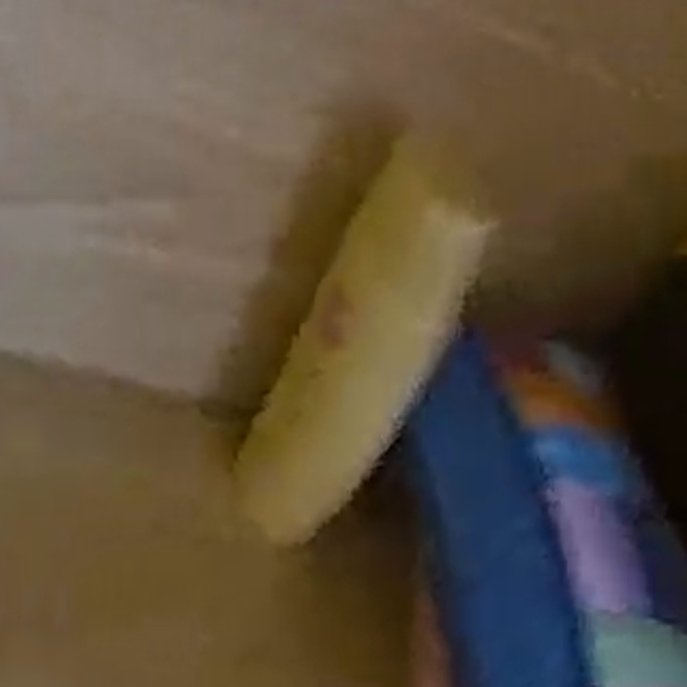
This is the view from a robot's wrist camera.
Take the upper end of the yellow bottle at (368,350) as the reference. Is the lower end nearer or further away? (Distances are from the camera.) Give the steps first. Ends: lower (261,532); upper (462,162)
Axis, upper to lower (right, down, forward): x=-0.45, y=0.75, z=0.48
Result: further away
